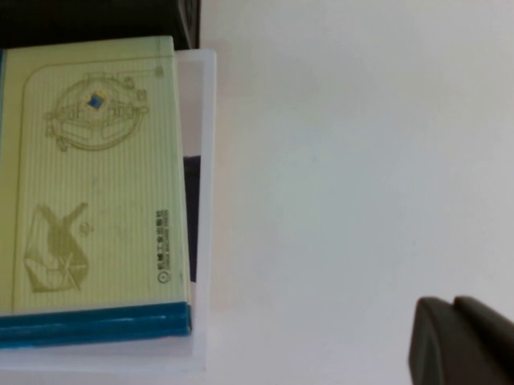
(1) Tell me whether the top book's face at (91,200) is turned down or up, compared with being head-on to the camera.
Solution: up
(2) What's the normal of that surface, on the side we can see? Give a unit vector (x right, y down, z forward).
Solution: [-0.02, -0.30, -0.95]
